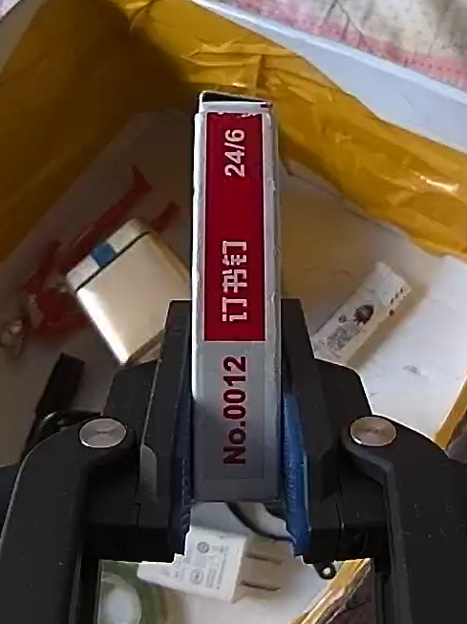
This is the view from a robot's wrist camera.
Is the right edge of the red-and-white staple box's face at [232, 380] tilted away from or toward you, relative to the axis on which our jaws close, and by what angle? 5° away from me.
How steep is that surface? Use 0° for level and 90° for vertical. 22°.
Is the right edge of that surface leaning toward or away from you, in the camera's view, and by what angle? 5° away from me.
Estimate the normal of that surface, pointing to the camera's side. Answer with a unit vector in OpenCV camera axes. (0.09, -0.11, -0.99)
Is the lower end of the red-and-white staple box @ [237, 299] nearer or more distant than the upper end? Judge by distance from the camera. Nearer.
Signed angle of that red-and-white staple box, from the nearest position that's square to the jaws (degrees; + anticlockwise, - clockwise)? 0
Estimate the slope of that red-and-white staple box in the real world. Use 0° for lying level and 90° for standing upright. 8°.
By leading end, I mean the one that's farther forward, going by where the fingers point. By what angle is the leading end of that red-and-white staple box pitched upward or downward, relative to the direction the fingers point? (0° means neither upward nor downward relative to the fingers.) 52° upward.
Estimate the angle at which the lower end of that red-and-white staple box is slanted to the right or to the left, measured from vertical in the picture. 0°.
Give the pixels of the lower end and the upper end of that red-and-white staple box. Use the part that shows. [237, 504] and [236, 91]
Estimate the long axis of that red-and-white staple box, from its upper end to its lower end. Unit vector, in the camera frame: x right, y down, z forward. (0.00, 0.99, -0.15)
